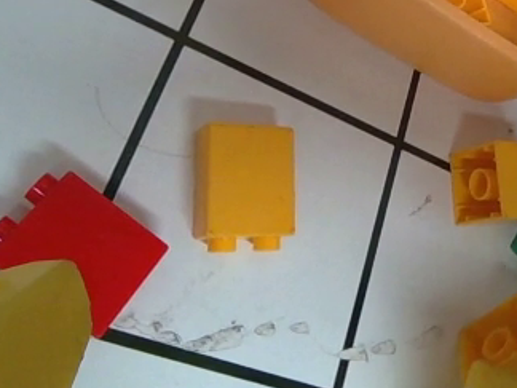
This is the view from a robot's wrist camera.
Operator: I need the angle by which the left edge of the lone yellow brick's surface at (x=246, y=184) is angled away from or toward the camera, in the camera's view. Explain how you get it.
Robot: Normal (right, down, forward): [0.33, -0.12, -0.93]
Result: Toward the camera by 19 degrees
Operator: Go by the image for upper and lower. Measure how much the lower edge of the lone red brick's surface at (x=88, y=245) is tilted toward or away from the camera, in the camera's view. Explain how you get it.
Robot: Normal (right, down, forward): [0.32, -0.12, -0.94]
Result: Toward the camera by 3 degrees
